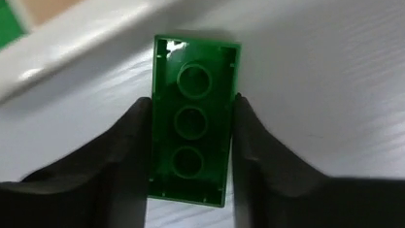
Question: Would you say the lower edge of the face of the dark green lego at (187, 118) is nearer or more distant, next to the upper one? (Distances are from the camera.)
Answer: More distant

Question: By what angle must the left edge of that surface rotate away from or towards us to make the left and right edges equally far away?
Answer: Turn it 4 deg towards us

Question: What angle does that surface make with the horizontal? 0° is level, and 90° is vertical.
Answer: 6 deg

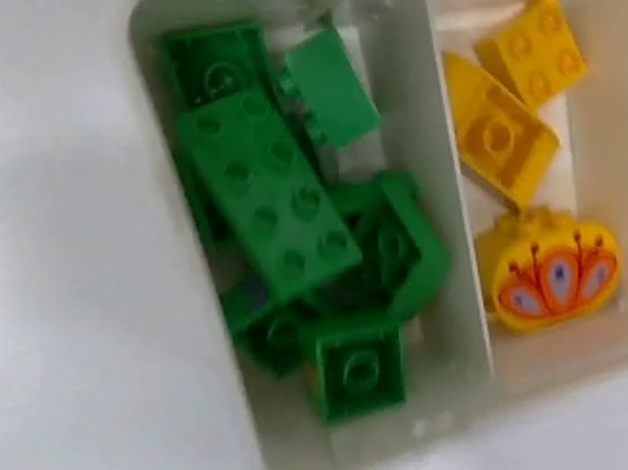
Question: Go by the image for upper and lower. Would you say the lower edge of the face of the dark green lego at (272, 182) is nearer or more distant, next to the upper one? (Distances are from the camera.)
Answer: Nearer

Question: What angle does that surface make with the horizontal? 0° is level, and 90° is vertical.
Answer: 20 deg

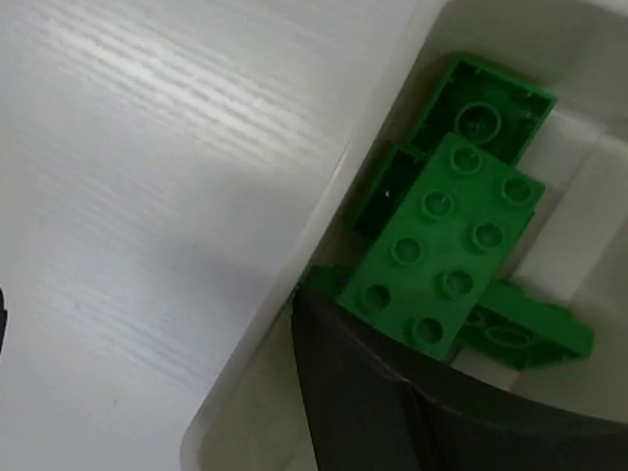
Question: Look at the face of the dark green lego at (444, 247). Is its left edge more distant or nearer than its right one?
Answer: Nearer

